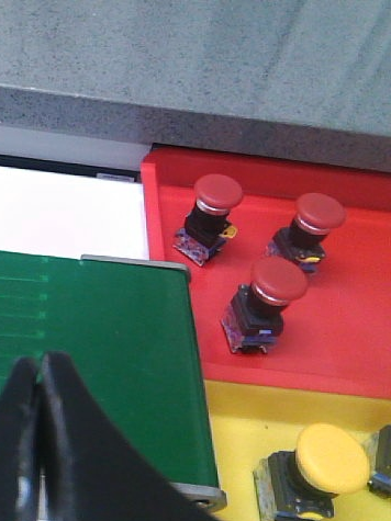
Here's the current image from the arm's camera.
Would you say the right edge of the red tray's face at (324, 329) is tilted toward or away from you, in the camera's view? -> Away.
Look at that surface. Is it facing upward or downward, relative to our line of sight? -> Up.
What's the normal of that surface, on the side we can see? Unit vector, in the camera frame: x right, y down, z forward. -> [0.29, -0.66, -0.69]
